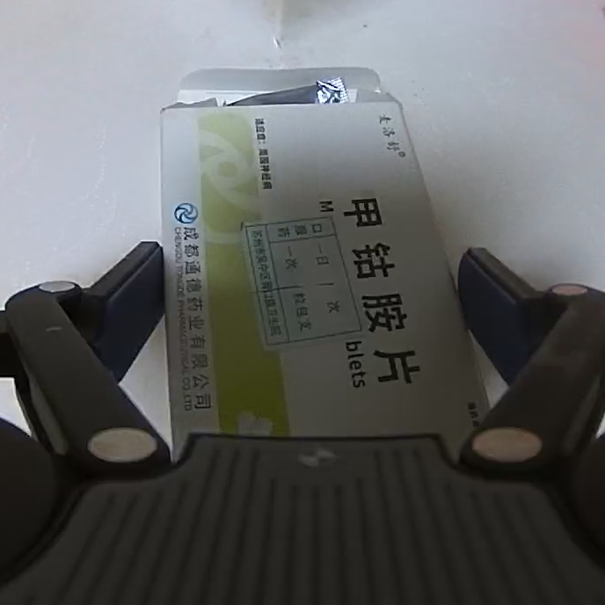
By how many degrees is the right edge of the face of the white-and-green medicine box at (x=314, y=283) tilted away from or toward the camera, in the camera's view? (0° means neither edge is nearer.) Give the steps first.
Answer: Normal (right, down, forward): [0.09, -0.42, -0.90]
Result: 7° away from the camera
